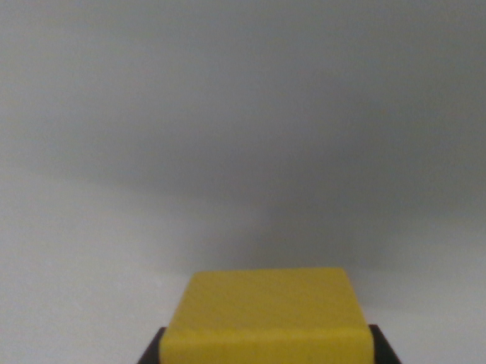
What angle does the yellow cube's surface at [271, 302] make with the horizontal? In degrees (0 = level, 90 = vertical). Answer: 85°.
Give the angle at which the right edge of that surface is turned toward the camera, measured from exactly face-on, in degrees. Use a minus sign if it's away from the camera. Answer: 3
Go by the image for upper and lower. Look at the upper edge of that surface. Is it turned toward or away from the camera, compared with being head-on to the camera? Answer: Away.
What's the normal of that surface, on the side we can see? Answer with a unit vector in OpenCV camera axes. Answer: [-0.03, -0.98, -0.22]
